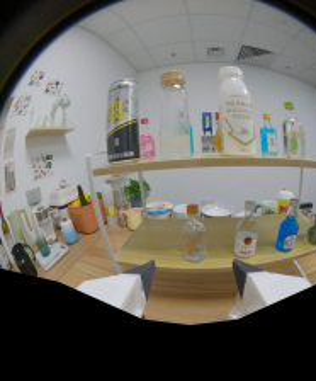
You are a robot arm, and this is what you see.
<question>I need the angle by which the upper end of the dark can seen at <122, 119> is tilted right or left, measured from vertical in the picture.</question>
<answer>0 degrees.</answer>
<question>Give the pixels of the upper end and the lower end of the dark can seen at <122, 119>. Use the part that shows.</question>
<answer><124, 79> and <125, 160></answer>
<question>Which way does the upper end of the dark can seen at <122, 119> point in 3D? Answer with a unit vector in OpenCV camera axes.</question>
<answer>x=-0.12, y=-0.97, z=-0.23</answer>
